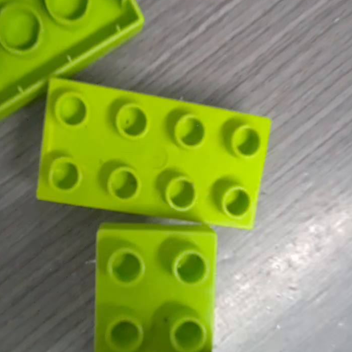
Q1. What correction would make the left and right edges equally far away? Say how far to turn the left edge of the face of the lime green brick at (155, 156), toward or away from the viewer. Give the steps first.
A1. Normal (right, down, forward): (0.18, 0.06, -0.98)
Result: Turn it away from the viewer by 7°.

